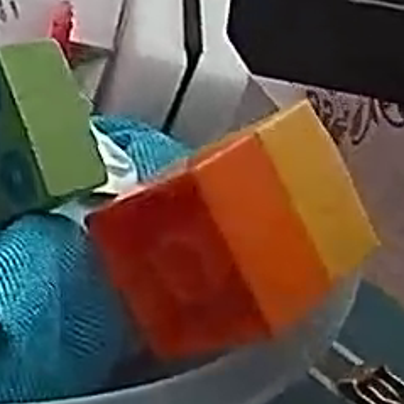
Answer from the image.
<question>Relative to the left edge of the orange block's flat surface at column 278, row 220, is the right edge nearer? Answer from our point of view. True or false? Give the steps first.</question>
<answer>Normal (right, down, forward): (0.66, -0.26, -0.70)
Result: false</answer>
